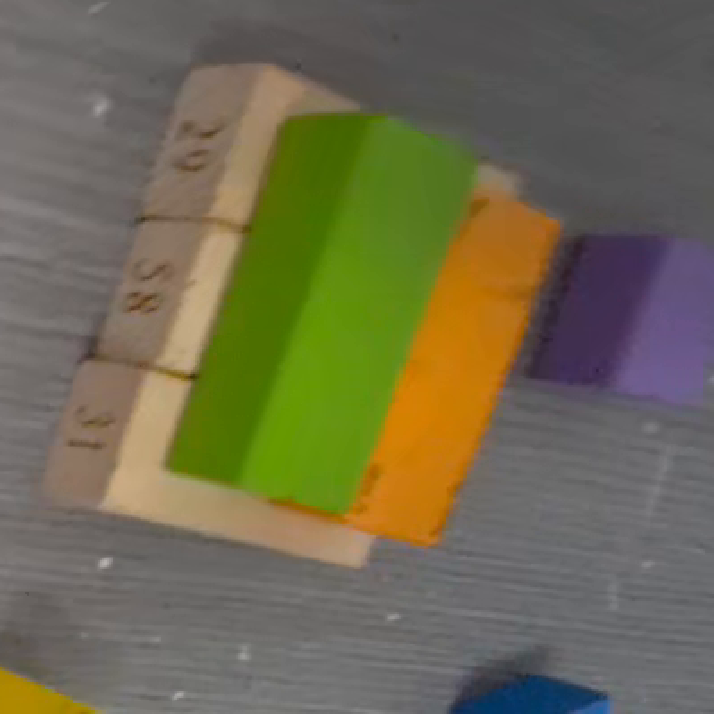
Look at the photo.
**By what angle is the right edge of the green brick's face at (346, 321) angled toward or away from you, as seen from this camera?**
54° away from me.

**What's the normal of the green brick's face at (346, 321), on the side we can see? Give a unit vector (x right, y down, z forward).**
x=0.81, y=0.13, z=-0.58

